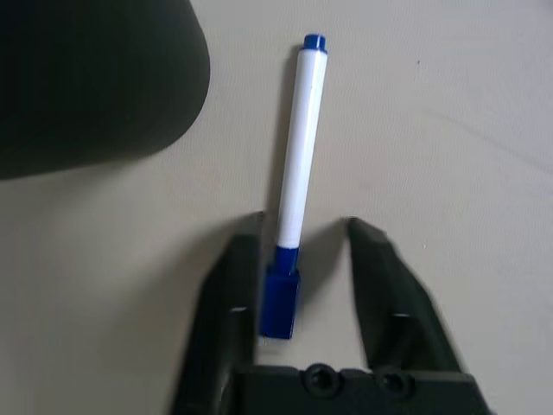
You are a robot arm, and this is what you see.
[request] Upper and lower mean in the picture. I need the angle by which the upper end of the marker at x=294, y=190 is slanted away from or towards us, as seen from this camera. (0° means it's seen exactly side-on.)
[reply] 4 degrees towards
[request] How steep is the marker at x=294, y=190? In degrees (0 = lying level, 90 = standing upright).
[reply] 1 degree
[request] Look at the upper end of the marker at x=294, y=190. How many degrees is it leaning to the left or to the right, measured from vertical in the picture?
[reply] 8 degrees right
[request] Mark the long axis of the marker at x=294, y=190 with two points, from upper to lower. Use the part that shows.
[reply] x=315, y=34 and x=274, y=337
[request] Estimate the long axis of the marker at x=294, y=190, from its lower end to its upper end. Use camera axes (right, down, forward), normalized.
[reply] [0.13, -0.98, -0.12]
